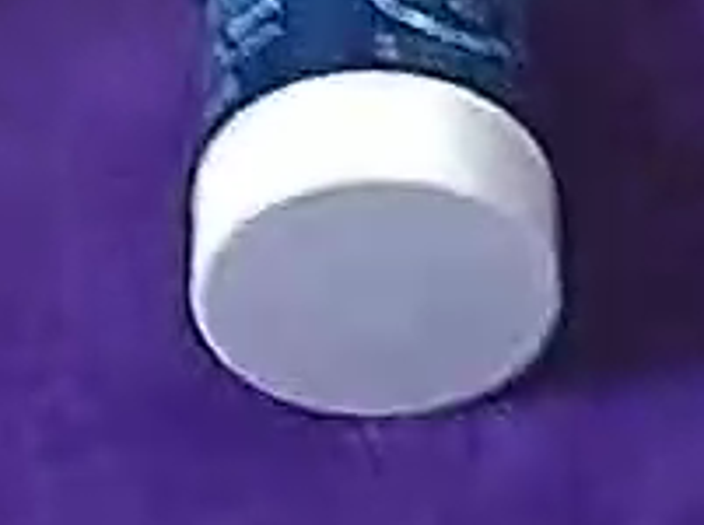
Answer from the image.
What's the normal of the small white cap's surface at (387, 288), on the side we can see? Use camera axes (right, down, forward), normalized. x=-0.01, y=0.71, z=-0.71
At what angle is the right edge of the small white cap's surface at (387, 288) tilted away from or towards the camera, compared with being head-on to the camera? 0°.
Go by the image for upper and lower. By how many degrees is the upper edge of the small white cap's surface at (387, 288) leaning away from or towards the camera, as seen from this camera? Towards by 46°.
